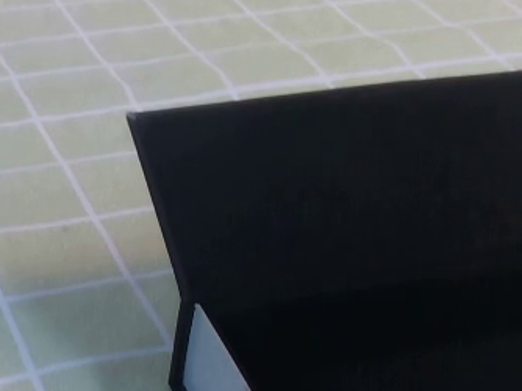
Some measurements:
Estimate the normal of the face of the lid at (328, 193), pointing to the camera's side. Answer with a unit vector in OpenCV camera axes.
(0.38, -0.26, -0.89)
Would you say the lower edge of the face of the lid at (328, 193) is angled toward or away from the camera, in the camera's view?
toward
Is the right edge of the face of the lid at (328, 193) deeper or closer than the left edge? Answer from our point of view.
deeper
